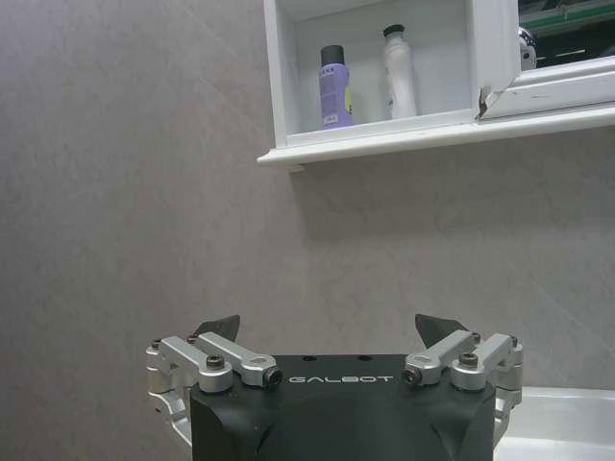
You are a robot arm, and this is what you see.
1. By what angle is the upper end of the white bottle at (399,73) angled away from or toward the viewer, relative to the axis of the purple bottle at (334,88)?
Toward the viewer by 1 degree.
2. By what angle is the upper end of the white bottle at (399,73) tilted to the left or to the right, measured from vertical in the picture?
To the left by 6 degrees.
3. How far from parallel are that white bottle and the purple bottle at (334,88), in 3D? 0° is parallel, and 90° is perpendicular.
2 degrees.
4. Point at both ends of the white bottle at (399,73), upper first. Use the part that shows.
(393,24) and (403,117)
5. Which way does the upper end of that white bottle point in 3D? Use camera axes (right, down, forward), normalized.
(-0.11, -0.99, -0.01)
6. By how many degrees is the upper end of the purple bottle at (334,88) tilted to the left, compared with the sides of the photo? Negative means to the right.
4
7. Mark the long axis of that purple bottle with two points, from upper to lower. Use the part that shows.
(331,45) and (337,127)
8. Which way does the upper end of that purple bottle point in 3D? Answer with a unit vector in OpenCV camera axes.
(-0.08, -1.00, 0.01)
